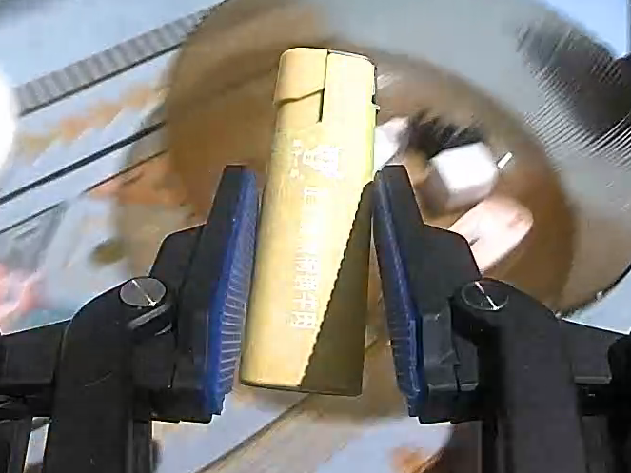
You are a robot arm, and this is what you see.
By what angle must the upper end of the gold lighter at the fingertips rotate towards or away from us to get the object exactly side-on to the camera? turn it 24° towards us
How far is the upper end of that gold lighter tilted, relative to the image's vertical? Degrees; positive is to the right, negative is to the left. 6
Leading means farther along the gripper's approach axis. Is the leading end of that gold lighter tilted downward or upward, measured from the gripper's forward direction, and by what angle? 34° upward
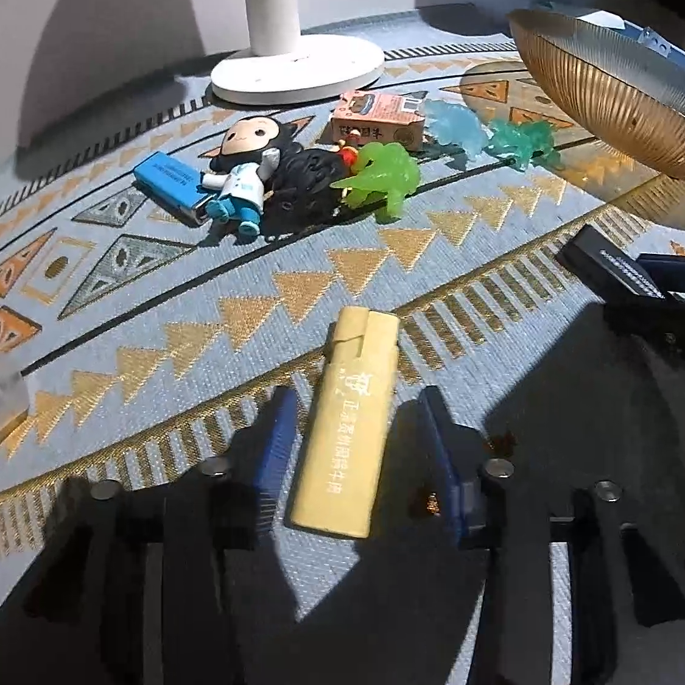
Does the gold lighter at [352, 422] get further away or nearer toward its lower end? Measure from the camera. nearer
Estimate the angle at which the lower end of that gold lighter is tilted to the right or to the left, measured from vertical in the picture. 10° to the left
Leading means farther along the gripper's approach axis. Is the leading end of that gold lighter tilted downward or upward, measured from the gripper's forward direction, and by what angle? 43° upward
